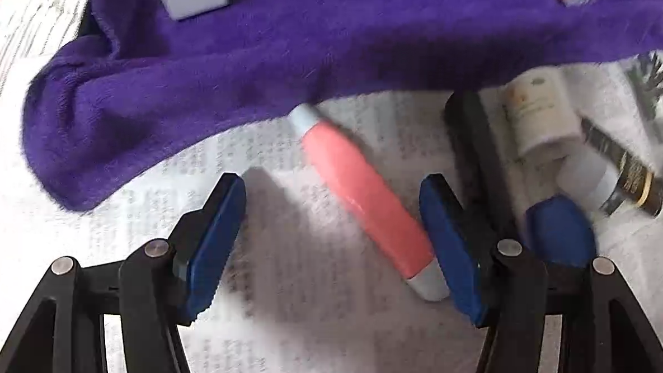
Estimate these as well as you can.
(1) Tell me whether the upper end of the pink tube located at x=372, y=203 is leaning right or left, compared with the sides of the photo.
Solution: Left
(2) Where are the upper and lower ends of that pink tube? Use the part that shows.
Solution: x=298, y=106 and x=447, y=297
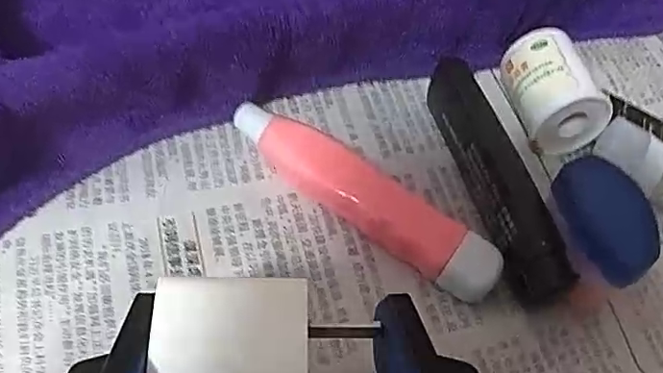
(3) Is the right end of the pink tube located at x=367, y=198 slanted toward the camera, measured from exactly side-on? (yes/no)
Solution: Yes
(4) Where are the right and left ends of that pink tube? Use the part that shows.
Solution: x=494, y=288 and x=238, y=109
